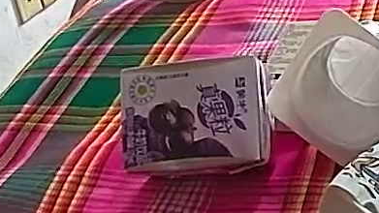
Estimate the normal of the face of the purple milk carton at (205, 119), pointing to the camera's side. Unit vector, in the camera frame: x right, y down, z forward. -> (-0.33, -0.14, -0.93)
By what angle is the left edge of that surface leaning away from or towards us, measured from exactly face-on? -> 18 degrees away
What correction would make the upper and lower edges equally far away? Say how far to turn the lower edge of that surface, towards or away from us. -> turn it 7 degrees away from us
